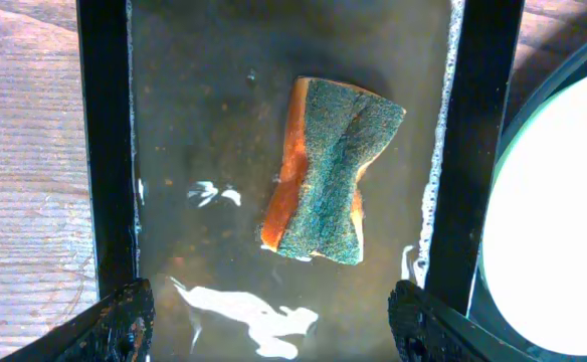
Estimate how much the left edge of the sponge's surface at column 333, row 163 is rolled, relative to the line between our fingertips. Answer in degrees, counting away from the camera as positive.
-6
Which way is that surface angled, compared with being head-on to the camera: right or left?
right
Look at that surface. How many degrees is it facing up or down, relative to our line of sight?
down by 7°
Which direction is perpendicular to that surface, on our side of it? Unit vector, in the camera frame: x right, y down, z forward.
(0.17, 0.17, -0.97)
